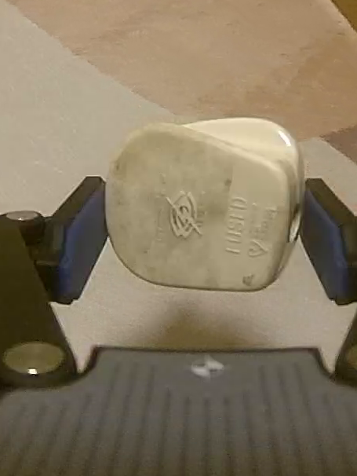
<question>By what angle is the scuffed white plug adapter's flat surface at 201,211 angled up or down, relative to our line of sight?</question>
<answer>20 degrees down</answer>
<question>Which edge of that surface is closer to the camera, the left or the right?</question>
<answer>right</answer>
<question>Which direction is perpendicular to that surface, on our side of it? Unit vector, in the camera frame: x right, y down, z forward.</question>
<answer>x=-0.20, y=0.37, z=-0.91</answer>
